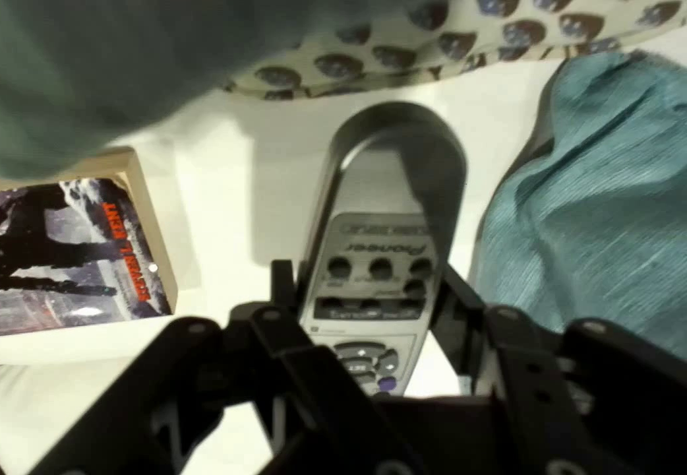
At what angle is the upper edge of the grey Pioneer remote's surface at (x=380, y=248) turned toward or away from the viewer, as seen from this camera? toward by 30 degrees
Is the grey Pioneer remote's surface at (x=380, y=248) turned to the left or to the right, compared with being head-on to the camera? right
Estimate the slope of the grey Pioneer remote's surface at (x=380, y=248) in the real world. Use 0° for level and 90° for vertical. 11 degrees
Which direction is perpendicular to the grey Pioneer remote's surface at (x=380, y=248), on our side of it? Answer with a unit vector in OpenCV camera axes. x=0.26, y=0.46, z=-0.85
